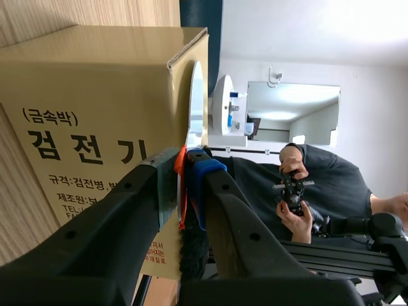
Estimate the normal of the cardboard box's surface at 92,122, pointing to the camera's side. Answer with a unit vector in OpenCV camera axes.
(-0.18, 0.56, -0.81)
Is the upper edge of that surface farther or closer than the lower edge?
closer
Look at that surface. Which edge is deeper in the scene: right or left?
left
